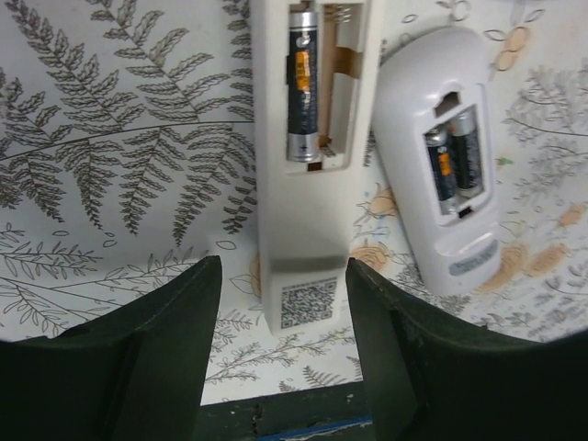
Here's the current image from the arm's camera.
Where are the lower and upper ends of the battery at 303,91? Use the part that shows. 303,162 and 304,11
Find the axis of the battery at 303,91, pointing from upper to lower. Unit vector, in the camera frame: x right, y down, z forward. (0.01, 0.83, 0.55)
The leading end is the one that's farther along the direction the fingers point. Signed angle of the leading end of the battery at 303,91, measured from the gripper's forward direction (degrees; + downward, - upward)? -74
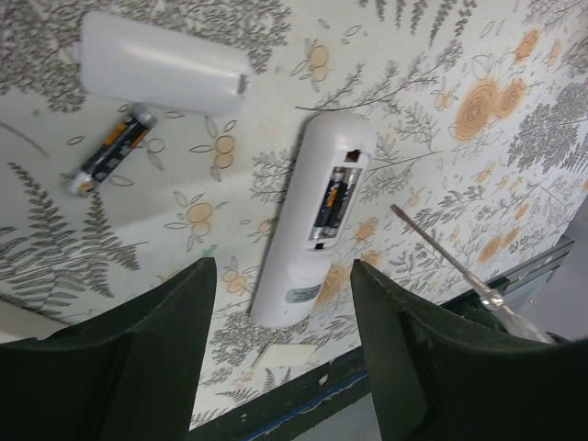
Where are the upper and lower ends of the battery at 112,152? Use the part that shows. 149,111 and 73,194
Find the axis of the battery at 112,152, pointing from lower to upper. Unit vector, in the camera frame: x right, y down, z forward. (0.68, -0.73, 0.01)
